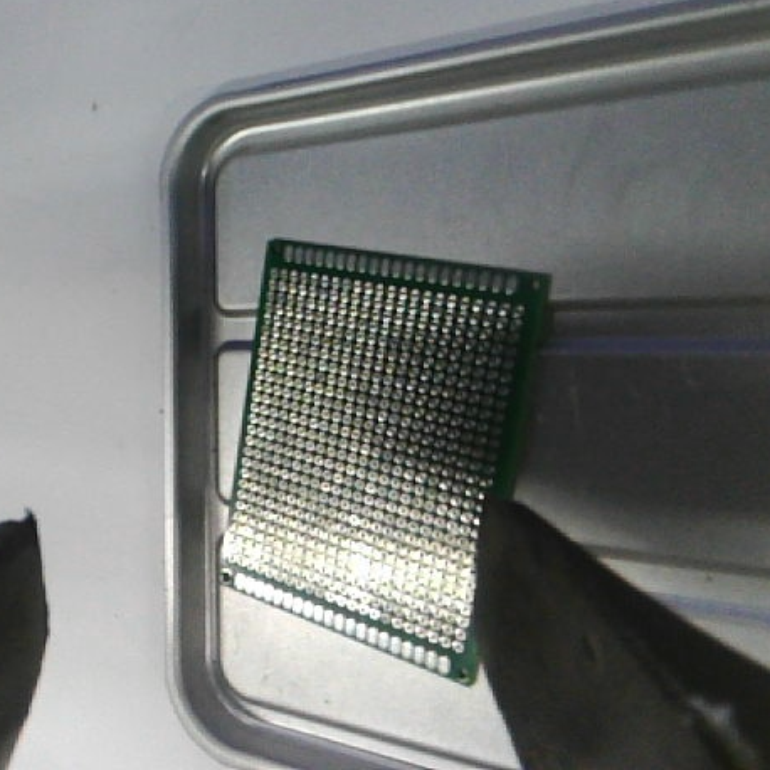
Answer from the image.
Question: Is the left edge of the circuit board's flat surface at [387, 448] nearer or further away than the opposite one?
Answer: Further away

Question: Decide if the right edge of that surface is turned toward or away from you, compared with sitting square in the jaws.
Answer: Toward

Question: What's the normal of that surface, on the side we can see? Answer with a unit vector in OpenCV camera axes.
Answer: (-0.39, 0.06, -0.92)

